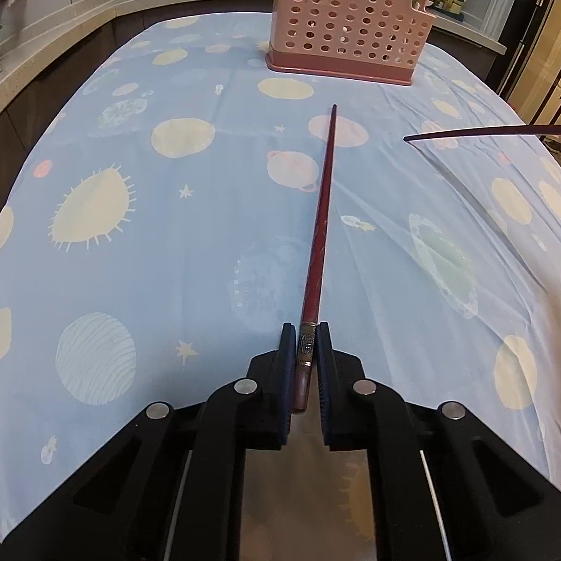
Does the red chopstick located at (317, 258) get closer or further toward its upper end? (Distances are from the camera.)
further
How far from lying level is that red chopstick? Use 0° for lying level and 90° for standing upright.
2°
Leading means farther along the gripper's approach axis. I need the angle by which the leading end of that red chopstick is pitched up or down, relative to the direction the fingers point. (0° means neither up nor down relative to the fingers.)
up by 41°
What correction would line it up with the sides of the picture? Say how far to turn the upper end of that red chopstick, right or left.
turn it left by 7°
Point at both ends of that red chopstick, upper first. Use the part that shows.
(334, 104) and (297, 412)
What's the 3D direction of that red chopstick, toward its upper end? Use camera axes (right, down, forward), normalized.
x=0.17, y=-0.87, z=0.47
